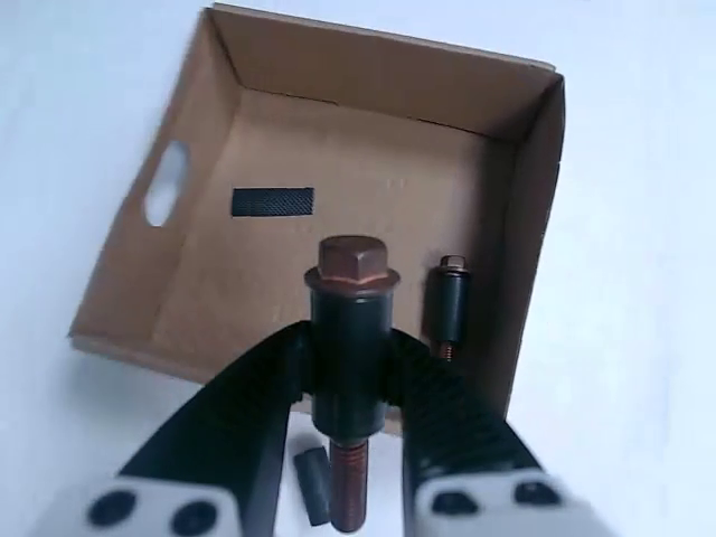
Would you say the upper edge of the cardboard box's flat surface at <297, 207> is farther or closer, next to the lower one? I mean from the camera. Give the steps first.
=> Normal (right, down, forward): (-0.09, -0.28, -0.96)
Result: farther
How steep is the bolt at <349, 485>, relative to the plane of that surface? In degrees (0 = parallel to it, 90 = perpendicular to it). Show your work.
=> Ends: upper <349, 440>; lower <348, 533>
Axis, lower to upper (right, down, forward): (0.01, -0.94, -0.34)
Other normal: (-0.09, -0.28, -0.96)
Result: 36°
